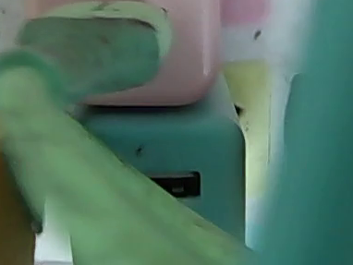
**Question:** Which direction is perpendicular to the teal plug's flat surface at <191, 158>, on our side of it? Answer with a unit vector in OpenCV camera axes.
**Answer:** [0.05, 0.46, -0.89]

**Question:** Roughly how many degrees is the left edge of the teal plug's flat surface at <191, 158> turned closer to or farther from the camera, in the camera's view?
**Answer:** 5 degrees closer to the camera.

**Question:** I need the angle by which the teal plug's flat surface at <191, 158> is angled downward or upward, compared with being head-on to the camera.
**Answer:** 30 degrees downward.

